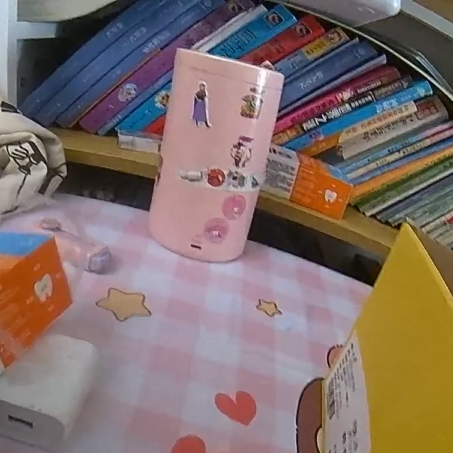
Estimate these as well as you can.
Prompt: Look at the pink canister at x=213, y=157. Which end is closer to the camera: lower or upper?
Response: Upper.

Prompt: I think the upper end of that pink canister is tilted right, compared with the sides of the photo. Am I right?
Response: Yep.

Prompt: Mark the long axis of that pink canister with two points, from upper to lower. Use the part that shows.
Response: x=228, y=58 and x=193, y=258

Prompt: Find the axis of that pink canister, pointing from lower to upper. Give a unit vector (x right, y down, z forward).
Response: x=0.24, y=-0.90, z=-0.37

